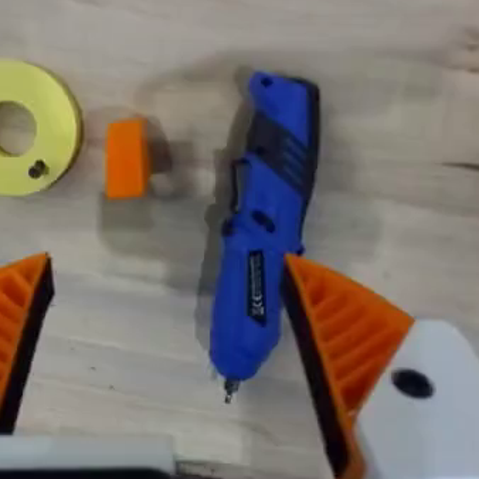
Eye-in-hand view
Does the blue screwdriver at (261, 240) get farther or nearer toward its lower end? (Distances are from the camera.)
Farther.
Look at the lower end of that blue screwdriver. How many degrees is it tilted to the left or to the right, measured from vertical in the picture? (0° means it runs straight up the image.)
12 deg to the left.
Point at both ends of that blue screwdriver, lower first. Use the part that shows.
(227, 402) and (295, 76)
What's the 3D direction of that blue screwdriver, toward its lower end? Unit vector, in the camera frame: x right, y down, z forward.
x=-0.19, y=0.97, z=0.17
